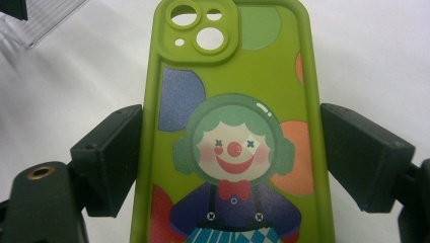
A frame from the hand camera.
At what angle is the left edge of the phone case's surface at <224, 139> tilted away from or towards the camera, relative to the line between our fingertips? Away by 3 degrees
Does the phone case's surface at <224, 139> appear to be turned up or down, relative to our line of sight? Up
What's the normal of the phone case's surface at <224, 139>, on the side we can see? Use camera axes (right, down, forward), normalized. [-0.05, -0.22, -0.97]
